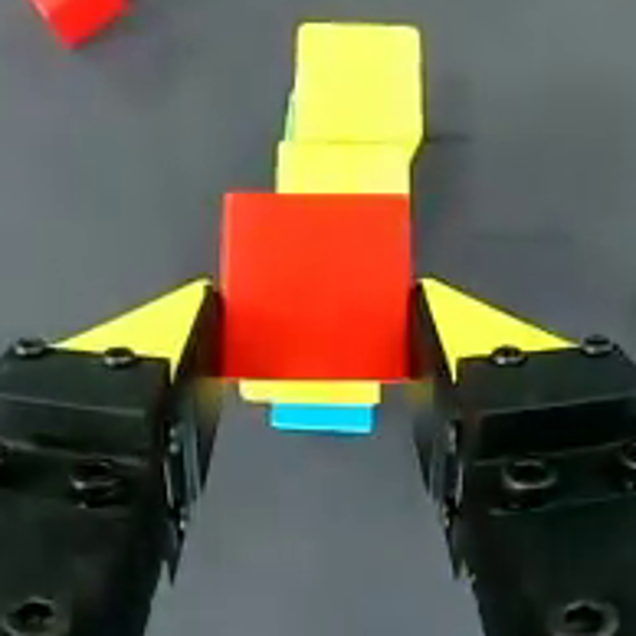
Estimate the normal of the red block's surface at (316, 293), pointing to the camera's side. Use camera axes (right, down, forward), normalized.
x=0.08, y=-0.11, z=-0.99
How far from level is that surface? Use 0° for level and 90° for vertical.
8°
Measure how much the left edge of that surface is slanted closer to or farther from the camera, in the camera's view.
5° closer to the camera
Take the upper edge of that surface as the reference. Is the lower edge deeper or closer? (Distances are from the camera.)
closer
